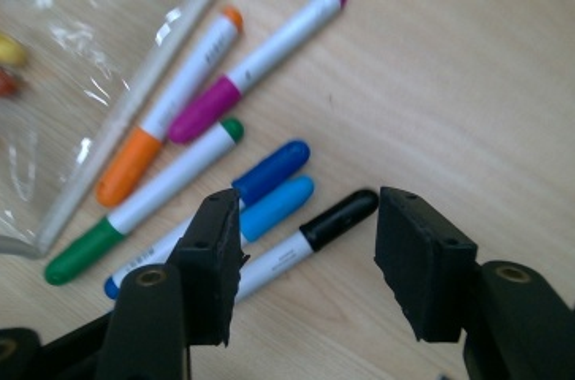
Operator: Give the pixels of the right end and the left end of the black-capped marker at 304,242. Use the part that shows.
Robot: 376,194 and 231,291
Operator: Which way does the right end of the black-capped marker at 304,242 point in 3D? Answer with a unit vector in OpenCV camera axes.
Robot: x=0.83, y=-0.55, z=0.04
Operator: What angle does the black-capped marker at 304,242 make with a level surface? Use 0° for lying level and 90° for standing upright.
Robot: 2 deg
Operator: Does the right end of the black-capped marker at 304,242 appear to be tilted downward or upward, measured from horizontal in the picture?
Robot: up
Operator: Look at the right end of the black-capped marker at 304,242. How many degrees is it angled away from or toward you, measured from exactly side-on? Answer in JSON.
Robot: {"direction": "none", "degrees": 0}
